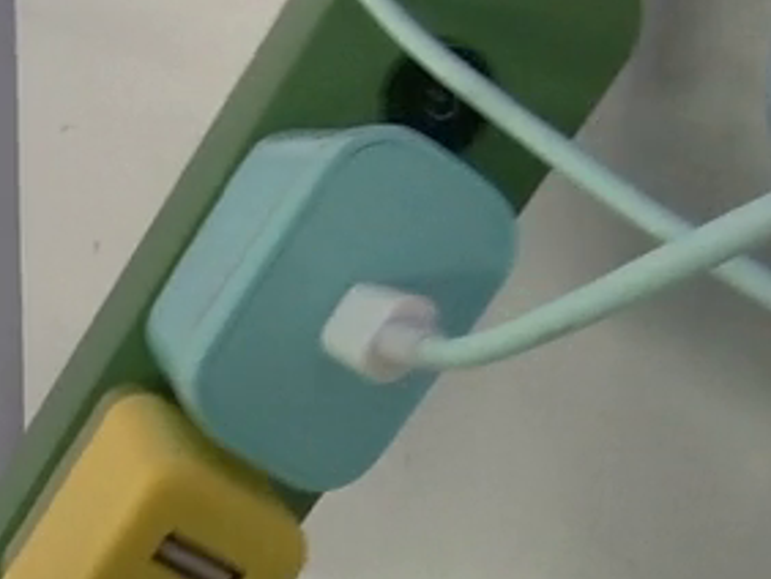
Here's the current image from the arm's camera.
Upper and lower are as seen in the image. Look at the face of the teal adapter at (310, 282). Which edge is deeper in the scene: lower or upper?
Lower.
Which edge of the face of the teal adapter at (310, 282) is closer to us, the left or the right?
Left.
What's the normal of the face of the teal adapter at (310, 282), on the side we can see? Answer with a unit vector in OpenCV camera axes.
(0.29, 0.15, -0.95)
